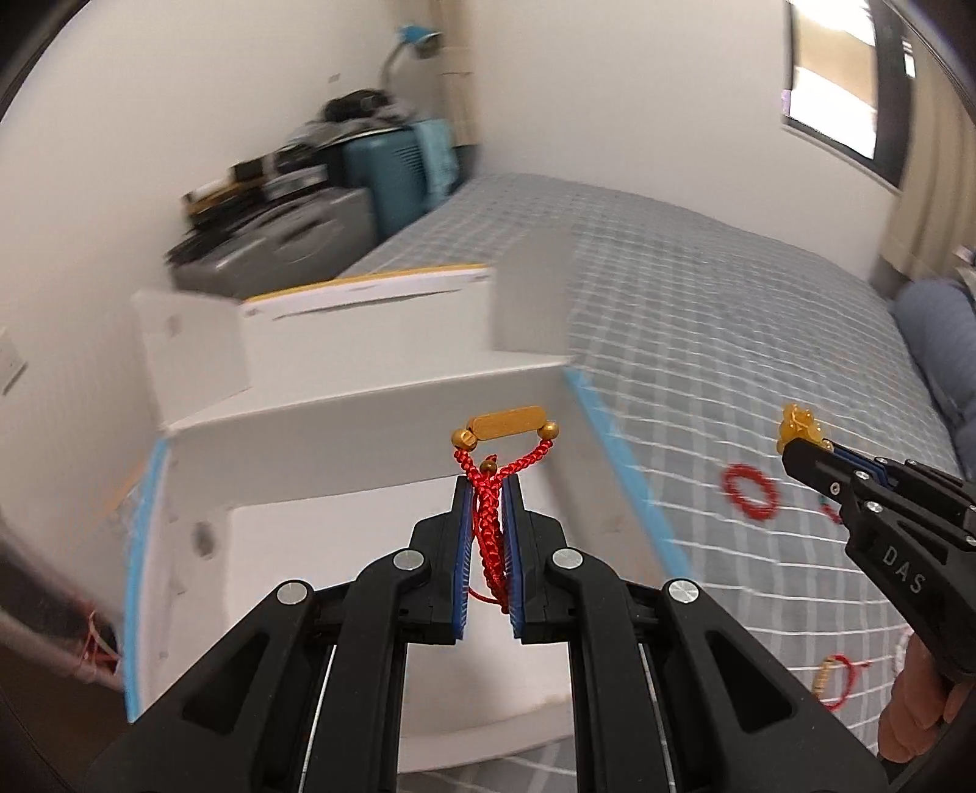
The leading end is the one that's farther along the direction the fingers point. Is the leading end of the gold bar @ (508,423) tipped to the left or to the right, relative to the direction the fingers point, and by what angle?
66 degrees right
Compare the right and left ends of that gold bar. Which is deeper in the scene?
right
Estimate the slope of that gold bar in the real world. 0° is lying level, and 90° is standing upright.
9 degrees
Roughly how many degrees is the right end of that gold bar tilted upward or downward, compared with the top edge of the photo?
11 degrees up
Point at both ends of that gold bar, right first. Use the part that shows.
(548,415) and (468,430)
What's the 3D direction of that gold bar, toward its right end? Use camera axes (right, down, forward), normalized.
x=0.91, y=-0.14, z=0.40
